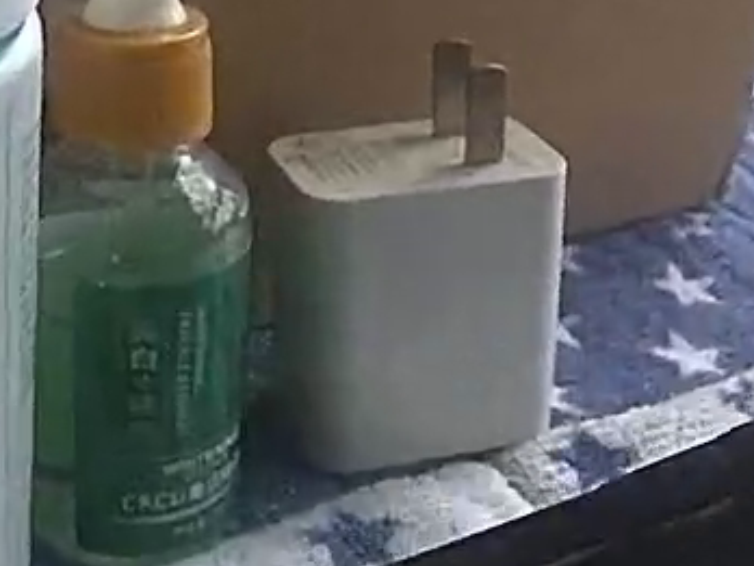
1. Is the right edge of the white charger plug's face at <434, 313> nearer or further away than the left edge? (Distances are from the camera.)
further away
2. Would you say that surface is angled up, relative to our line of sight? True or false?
false
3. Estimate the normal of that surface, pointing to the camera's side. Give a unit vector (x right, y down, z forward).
x=0.36, y=0.35, z=-0.86
